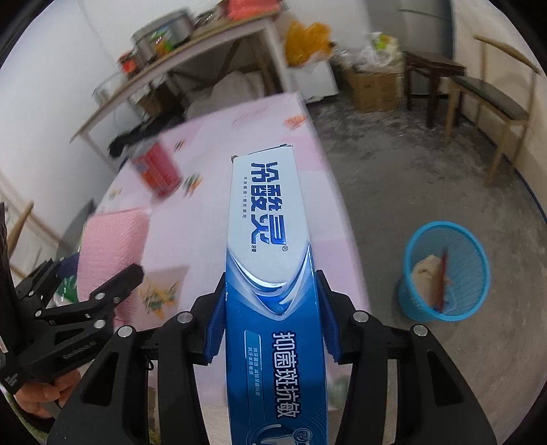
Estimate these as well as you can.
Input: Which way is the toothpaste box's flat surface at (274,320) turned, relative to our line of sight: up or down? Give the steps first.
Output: Normal (right, down, forward): x=-0.16, y=-0.57, z=-0.81
Result: Up
